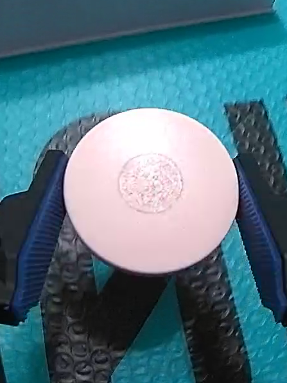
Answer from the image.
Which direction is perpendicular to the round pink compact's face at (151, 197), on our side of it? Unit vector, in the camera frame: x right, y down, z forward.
x=0.07, y=-0.26, z=-0.96
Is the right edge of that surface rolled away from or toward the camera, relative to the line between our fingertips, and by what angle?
3 deg away from the camera
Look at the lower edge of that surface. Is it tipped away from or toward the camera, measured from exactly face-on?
toward the camera
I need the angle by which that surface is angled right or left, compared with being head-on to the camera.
5 deg right
